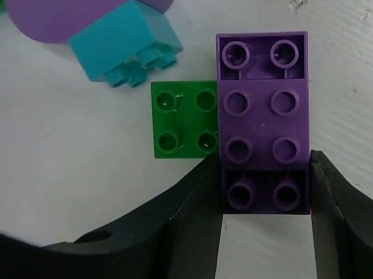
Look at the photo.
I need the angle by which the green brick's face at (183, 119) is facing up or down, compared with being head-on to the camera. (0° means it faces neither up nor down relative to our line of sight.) down by 4°
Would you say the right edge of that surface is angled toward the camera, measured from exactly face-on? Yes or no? yes
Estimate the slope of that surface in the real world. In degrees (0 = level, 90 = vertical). 1°
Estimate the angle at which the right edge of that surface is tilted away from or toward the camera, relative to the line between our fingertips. toward the camera by 5°
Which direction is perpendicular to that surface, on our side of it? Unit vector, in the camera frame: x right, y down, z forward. [-0.33, 0.12, -0.94]
